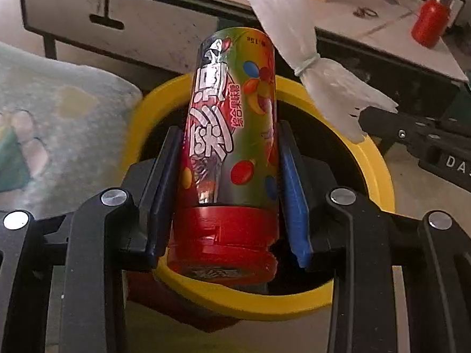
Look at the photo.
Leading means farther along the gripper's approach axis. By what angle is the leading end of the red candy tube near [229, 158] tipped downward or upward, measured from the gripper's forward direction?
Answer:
37 degrees up.
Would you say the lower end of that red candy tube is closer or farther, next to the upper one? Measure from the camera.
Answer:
Closer.
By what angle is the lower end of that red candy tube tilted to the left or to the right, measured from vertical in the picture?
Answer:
5 degrees left.
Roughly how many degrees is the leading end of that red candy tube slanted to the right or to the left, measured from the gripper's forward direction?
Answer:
6 degrees right.
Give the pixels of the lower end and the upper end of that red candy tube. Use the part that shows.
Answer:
[217, 288] and [239, 27]
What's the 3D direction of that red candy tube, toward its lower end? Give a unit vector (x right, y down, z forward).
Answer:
x=-0.07, y=0.95, z=-0.30
